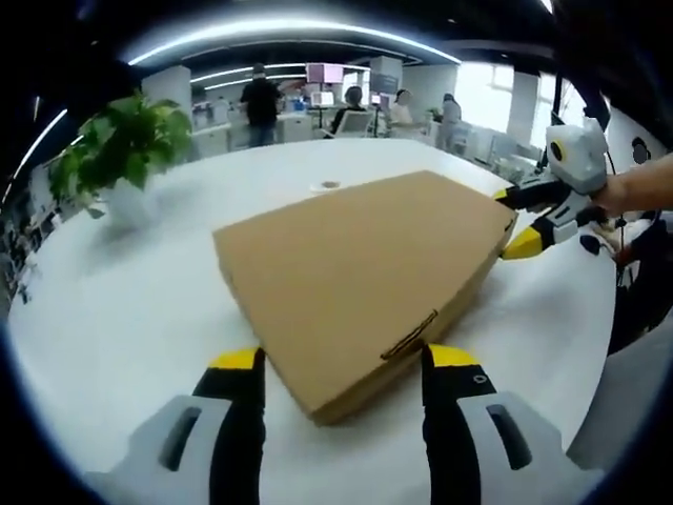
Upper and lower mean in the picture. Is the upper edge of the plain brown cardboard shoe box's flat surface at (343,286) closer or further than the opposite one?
Further.
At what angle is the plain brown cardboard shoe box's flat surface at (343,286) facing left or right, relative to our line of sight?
5° right.
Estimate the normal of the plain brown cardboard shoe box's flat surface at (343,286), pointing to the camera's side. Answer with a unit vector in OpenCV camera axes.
(0.04, -0.77, -0.64)
